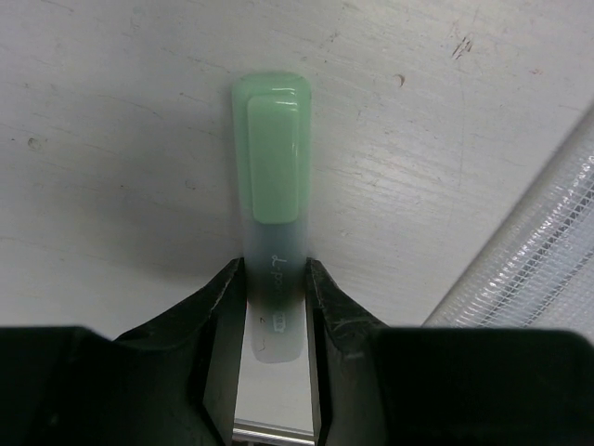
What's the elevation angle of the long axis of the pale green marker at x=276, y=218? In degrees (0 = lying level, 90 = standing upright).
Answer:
2 degrees.
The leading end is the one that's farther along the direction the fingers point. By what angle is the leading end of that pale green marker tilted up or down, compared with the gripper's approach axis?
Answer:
Up by 71 degrees.
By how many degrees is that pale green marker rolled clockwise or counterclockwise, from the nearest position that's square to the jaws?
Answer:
0 degrees.
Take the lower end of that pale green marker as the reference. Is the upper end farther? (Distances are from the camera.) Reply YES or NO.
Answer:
NO
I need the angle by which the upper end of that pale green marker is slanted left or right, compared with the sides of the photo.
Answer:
Left by 2 degrees.
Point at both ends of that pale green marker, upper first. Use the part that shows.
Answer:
x=271, y=72 and x=280, y=361
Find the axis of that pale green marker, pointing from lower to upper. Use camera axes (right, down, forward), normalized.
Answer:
x=0.00, y=-0.85, z=-0.52
